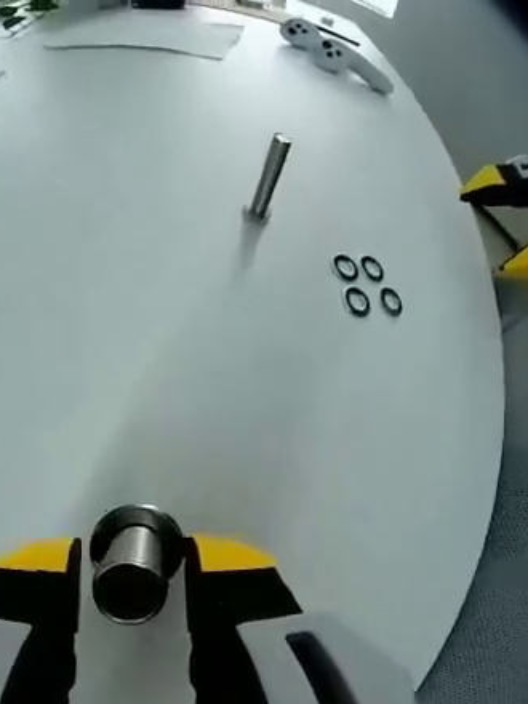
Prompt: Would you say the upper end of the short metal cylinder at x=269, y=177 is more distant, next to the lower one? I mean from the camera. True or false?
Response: False.

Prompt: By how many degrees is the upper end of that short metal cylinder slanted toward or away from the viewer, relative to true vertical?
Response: 0 deg.

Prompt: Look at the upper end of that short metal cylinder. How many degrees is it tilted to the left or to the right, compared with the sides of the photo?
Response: 19 deg to the right.

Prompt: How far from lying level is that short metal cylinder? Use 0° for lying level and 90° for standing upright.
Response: 90 deg.

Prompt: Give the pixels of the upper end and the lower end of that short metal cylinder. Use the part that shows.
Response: x=283, y=136 and x=255, y=218

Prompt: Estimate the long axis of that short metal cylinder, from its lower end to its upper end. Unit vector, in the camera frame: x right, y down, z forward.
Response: x=0.31, y=-0.33, z=-0.89

